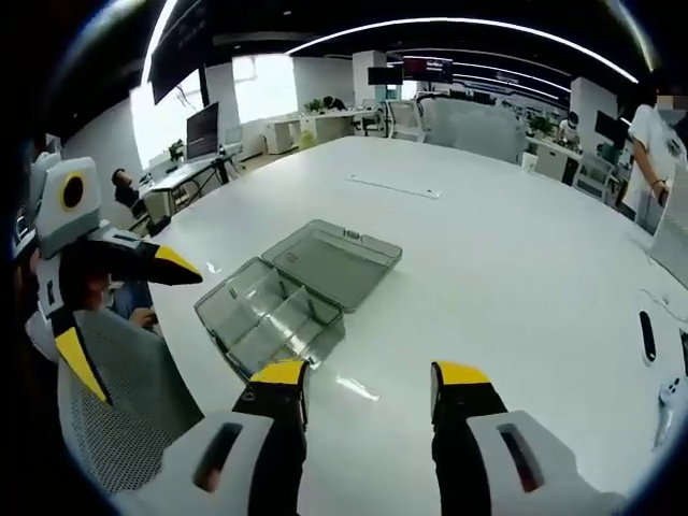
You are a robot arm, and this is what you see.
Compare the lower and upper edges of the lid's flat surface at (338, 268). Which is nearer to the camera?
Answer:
The lower edge
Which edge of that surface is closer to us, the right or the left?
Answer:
The right edge
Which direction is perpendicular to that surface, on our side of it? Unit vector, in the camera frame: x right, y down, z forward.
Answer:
(-0.08, -0.83, -0.55)
